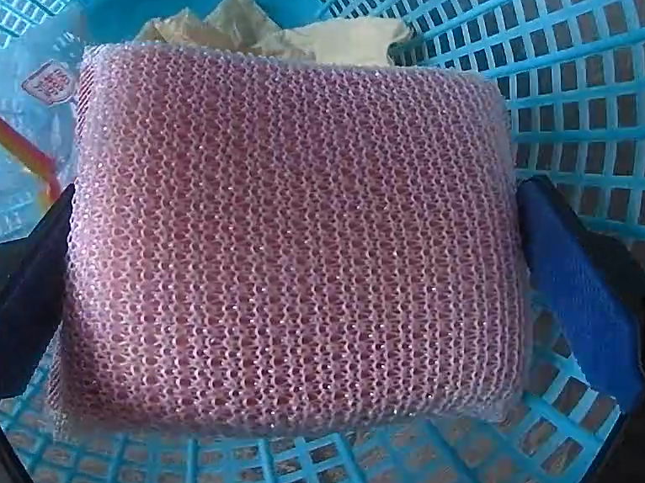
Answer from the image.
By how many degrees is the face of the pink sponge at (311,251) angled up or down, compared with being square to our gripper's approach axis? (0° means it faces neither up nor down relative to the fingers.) Up by 40°
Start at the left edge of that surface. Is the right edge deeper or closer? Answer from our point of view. Deeper
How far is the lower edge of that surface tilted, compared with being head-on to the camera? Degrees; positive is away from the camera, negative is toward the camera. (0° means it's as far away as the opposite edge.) -2
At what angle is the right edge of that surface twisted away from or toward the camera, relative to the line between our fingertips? Away from the camera by 10°
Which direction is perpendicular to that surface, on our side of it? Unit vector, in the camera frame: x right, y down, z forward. x=0.20, y=-0.06, z=-0.98
